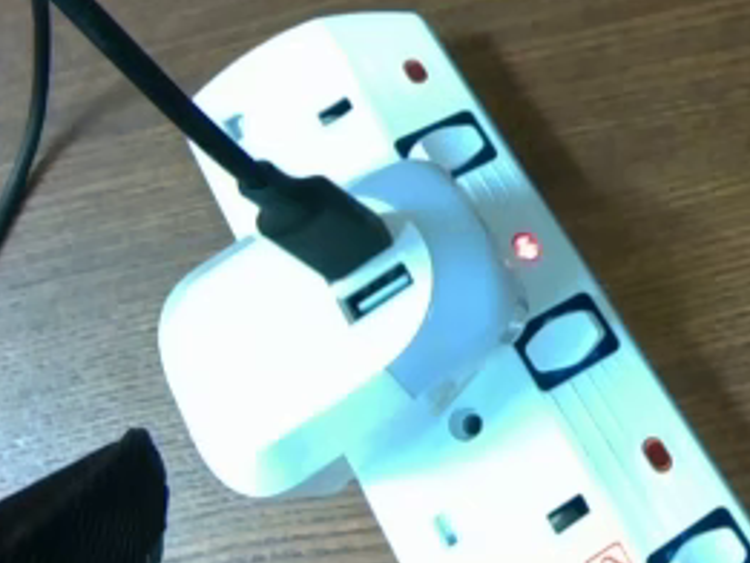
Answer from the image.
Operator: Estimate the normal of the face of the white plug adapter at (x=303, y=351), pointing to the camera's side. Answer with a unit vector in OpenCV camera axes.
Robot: (-0.39, -0.12, -0.91)
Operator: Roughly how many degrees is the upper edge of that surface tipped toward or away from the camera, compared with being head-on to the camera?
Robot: away by 3 degrees
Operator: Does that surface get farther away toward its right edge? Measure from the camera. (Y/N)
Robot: N
